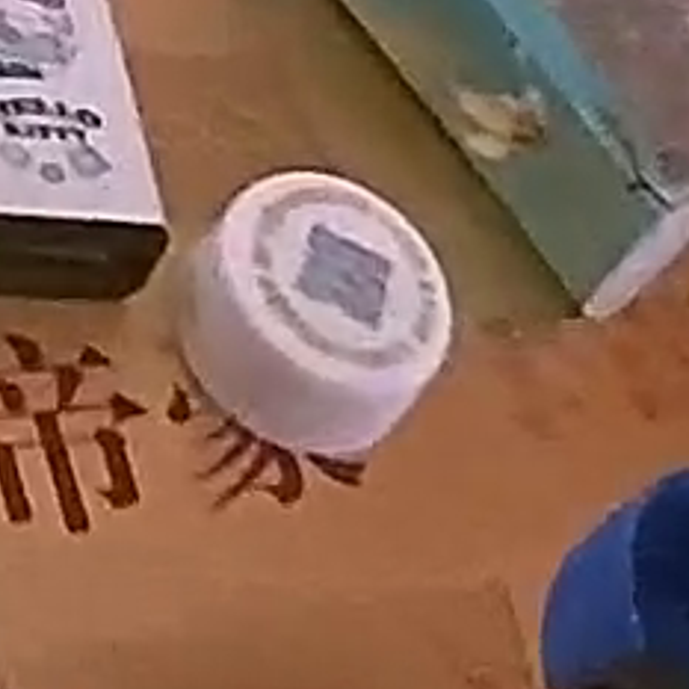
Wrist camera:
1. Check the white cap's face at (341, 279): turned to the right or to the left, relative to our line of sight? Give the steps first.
Normal (right, down, forward): (0.46, -0.49, -0.74)
Result: Right
